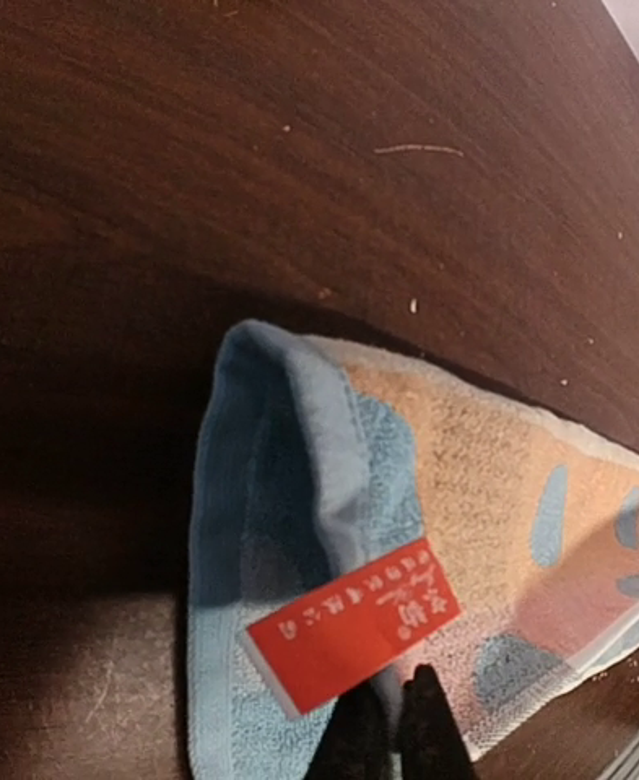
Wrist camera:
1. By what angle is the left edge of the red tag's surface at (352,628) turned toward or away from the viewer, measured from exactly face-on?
toward the viewer by 19 degrees
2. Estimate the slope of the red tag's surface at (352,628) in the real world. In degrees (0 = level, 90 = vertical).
30 degrees
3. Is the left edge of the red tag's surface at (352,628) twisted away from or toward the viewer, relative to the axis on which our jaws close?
toward the viewer
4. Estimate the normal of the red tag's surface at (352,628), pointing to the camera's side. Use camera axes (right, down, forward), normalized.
(0.27, -0.38, -0.88)
